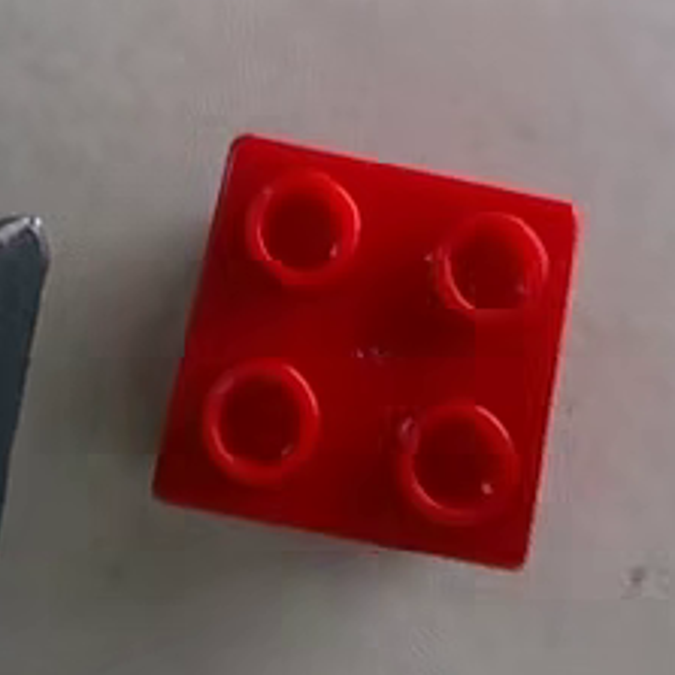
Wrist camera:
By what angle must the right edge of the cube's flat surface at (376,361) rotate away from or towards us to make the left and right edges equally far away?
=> Turn it towards us by 5°
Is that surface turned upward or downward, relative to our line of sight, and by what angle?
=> 0°
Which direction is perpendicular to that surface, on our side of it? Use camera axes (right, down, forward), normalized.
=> [0.05, -0.02, -1.00]
